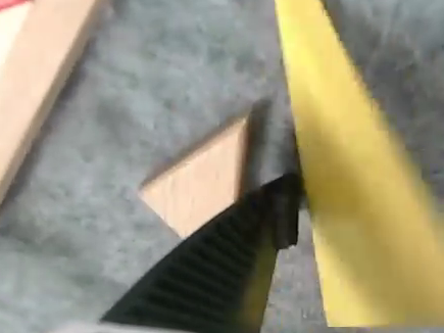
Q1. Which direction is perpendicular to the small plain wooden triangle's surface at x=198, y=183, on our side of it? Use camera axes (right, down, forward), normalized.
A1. x=-0.26, y=0.51, z=-0.82

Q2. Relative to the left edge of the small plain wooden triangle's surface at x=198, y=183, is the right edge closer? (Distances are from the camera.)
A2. yes

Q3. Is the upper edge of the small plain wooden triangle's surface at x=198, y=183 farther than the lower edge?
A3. no

